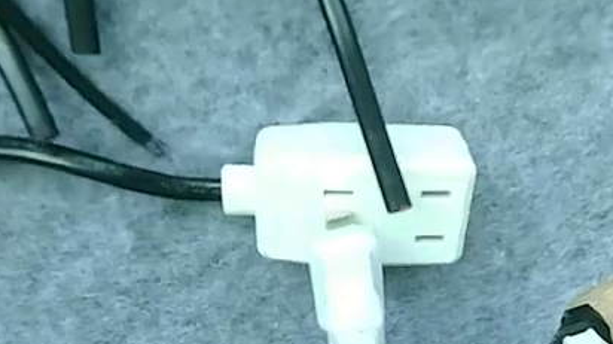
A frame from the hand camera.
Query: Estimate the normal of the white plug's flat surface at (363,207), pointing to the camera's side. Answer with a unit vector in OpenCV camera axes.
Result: x=-0.04, y=0.44, z=-0.90
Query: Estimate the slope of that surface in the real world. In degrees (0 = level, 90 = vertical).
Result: 6°
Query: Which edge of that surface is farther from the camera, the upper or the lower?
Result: lower
